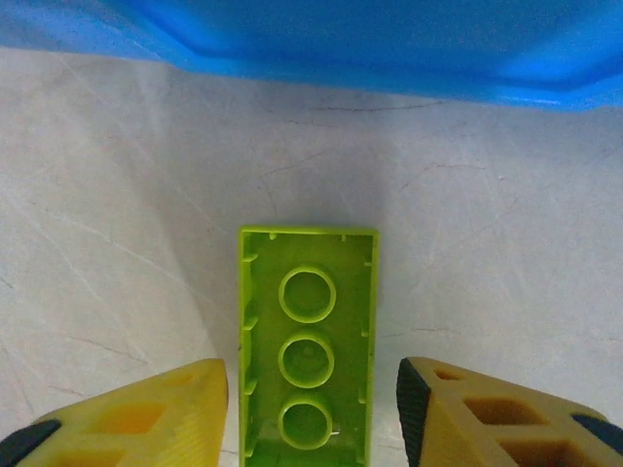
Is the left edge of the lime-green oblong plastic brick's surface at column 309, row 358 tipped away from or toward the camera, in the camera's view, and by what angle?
Away by 9°

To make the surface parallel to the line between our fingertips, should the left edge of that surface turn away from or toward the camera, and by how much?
Turn it toward the camera by 8°

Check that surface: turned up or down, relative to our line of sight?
Down

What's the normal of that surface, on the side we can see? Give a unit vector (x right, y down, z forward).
[-0.13, 0.09, -0.99]

